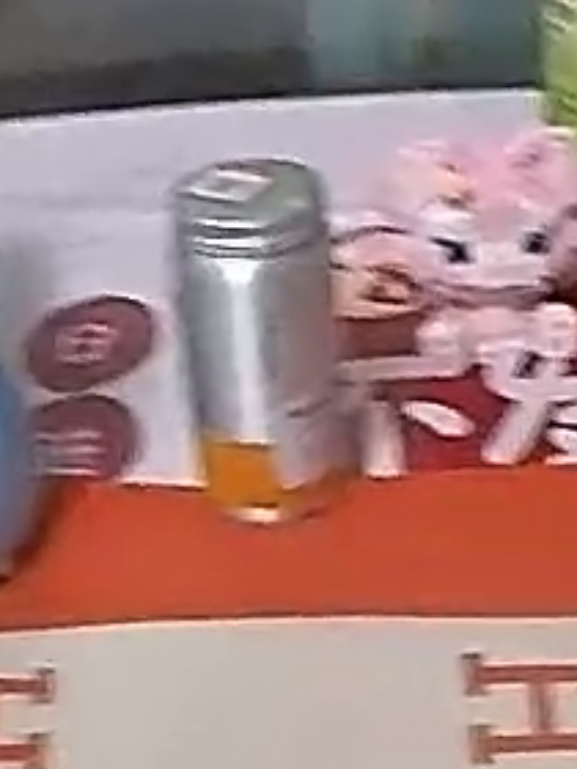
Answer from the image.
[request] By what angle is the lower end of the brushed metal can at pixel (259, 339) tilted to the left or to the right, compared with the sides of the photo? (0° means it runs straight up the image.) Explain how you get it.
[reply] Ends: lower (285, 518); upper (236, 159)
Result: 8 degrees right
